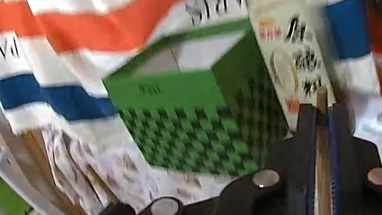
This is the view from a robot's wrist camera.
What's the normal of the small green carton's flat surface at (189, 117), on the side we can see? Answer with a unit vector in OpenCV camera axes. [-0.53, 0.57, -0.62]
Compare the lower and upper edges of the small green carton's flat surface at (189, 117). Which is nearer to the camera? Upper.
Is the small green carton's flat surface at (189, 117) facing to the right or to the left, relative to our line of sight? Left.
